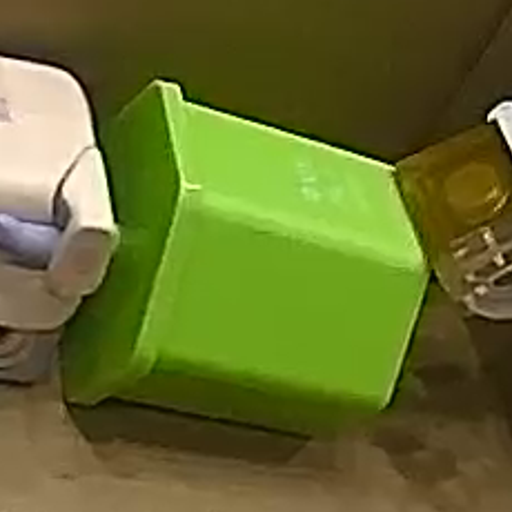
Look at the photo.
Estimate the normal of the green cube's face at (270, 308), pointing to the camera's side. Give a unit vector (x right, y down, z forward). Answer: x=0.35, y=0.26, z=-0.90
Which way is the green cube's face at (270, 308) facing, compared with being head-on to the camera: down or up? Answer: down
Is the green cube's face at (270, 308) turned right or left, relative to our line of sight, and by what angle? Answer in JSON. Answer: {"direction": "right", "degrees": 22}
